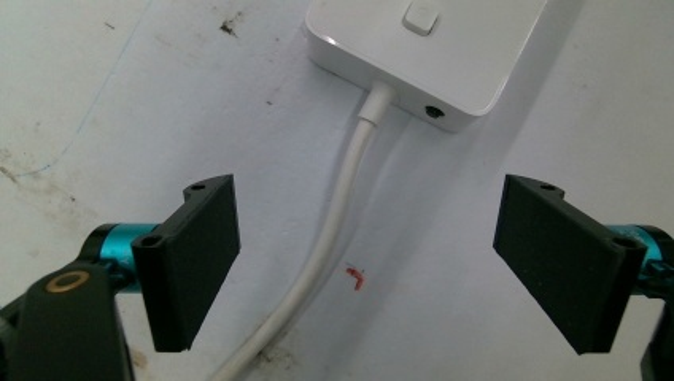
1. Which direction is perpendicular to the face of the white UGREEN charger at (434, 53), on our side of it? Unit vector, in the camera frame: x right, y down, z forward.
x=0.01, y=-0.06, z=-1.00
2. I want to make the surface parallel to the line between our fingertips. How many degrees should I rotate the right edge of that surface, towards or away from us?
turn it 1° towards us
